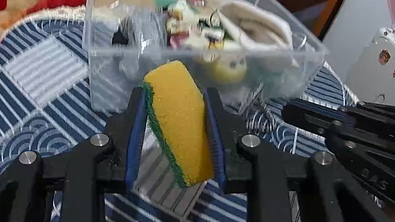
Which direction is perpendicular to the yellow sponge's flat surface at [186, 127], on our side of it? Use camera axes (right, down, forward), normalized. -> x=0.11, y=-0.32, z=-0.94
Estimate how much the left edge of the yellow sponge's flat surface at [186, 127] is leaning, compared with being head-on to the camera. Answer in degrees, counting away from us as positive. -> -4
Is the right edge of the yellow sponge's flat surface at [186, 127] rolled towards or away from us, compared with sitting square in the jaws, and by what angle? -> 1 degree away from us.
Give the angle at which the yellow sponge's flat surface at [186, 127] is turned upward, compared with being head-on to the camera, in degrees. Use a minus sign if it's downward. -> 15
